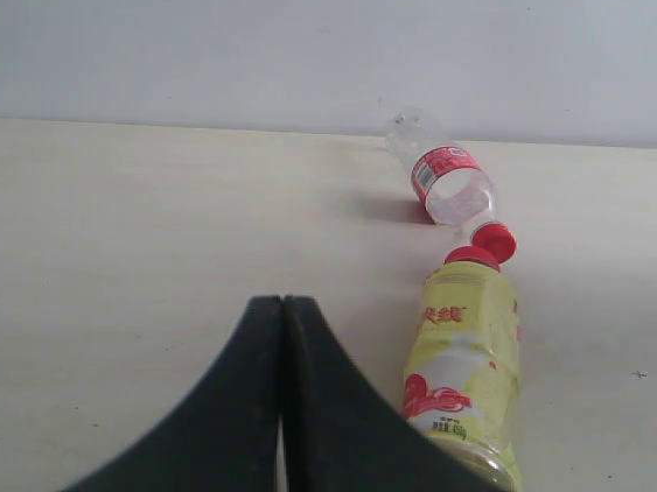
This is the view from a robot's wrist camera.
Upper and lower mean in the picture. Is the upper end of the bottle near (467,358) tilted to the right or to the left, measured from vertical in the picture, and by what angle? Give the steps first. Ends: upper (477,246); lower (457,481)
Result: To the right by 5 degrees
